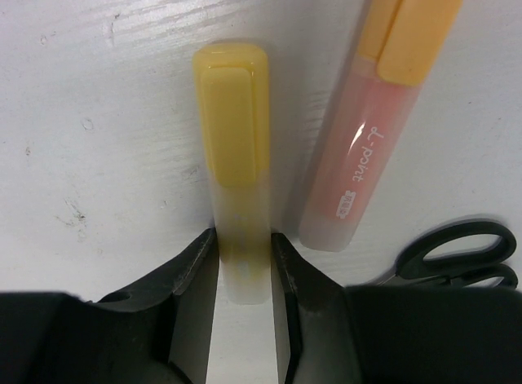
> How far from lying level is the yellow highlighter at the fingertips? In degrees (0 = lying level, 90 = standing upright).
4 deg
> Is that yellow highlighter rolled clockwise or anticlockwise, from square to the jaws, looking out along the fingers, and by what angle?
3 deg anticlockwise
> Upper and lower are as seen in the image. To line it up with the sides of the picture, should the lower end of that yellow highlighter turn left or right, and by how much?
turn it 5 deg left
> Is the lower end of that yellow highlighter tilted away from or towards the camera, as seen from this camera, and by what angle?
42 deg away from the camera
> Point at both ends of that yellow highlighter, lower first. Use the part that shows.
<251, 303> and <226, 43>
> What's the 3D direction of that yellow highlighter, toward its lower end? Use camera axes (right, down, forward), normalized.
(0.04, 0.79, 0.61)
